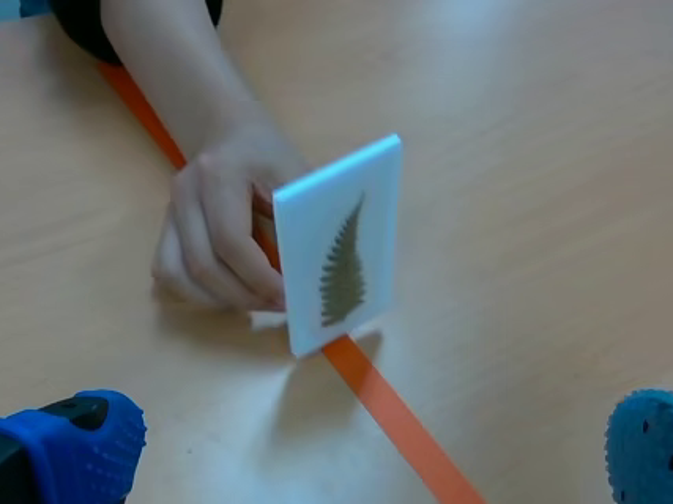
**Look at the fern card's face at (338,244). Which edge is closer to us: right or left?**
The left edge

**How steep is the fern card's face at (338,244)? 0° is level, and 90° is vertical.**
83°

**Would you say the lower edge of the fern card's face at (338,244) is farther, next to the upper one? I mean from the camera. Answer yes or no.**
Yes

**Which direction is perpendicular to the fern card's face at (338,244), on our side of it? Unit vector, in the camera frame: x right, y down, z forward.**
(0.57, 0.54, -0.63)

